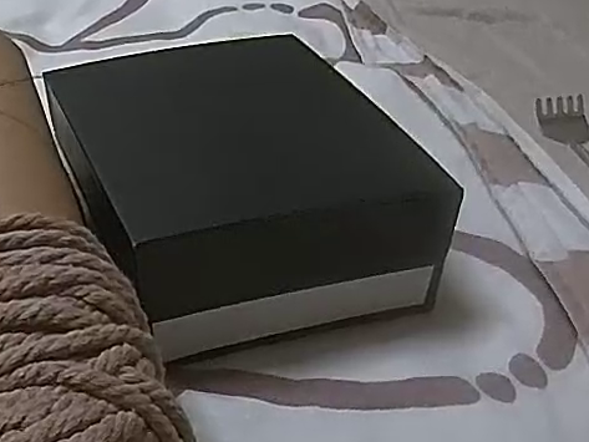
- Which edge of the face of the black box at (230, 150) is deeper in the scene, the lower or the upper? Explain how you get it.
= Normal (right, down, forward): [0.10, -0.80, -0.60]
Result: The upper edge.
